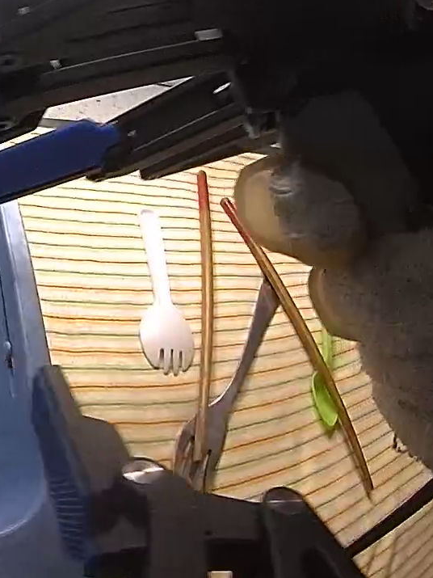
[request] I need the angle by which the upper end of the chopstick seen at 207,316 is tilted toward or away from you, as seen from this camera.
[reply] away from me by 43°
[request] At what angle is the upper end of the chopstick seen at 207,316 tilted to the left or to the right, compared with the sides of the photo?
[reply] to the right by 1°
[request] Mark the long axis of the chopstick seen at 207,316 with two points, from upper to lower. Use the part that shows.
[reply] 201,170 and 197,462
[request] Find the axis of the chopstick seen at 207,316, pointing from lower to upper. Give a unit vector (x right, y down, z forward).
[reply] (-0.02, -0.74, 0.67)
